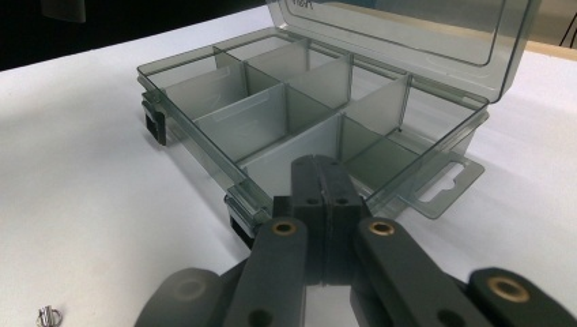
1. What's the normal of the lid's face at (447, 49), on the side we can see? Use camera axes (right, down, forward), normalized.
[-0.78, 0.52, -0.35]
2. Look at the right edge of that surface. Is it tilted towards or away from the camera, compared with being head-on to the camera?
towards
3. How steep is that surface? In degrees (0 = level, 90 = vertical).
84°
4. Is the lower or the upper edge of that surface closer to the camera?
upper
